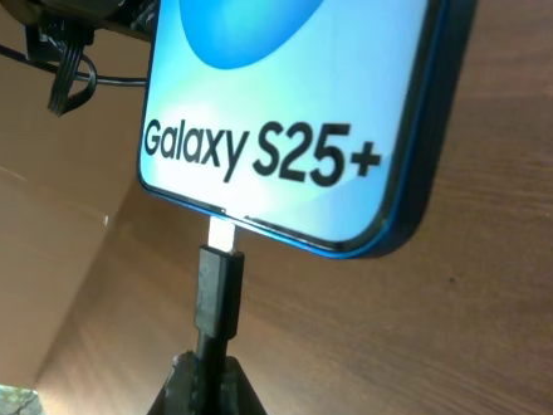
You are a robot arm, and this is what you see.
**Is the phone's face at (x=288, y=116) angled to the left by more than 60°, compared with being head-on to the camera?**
No.

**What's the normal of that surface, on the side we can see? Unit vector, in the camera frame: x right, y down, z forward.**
x=-0.65, y=-0.06, z=-0.76

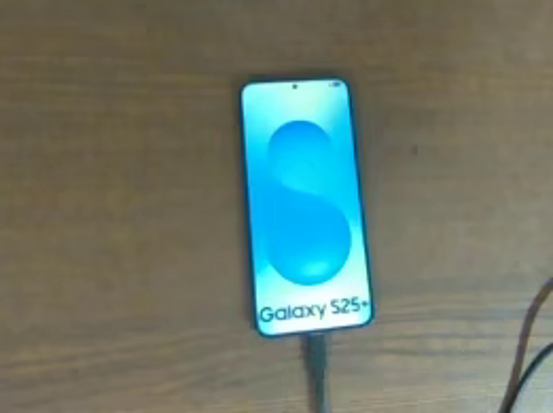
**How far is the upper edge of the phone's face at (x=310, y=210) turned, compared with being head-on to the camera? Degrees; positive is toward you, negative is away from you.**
-2

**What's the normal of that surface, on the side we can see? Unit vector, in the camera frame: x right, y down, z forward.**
x=0.16, y=-0.03, z=-0.99

